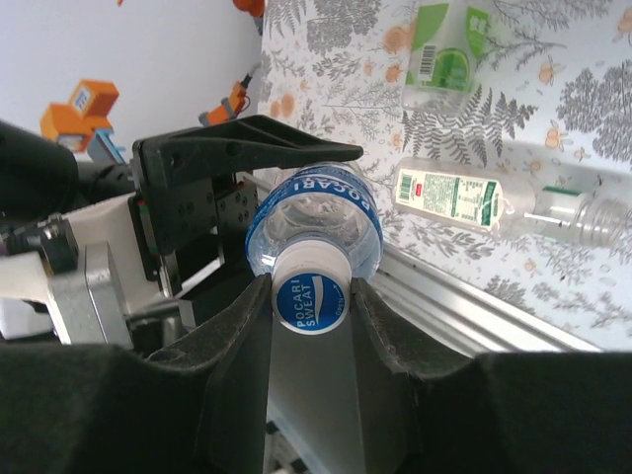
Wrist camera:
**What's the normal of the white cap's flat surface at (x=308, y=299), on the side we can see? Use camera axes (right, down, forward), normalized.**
[-0.02, 0.37, -0.93]

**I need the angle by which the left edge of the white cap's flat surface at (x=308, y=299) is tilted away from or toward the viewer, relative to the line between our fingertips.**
1 degree away

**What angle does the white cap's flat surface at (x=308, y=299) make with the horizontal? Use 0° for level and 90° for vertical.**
52 degrees

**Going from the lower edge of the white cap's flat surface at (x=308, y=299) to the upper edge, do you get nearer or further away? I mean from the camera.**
Nearer

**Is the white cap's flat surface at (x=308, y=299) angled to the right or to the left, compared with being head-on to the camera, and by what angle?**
3 degrees left

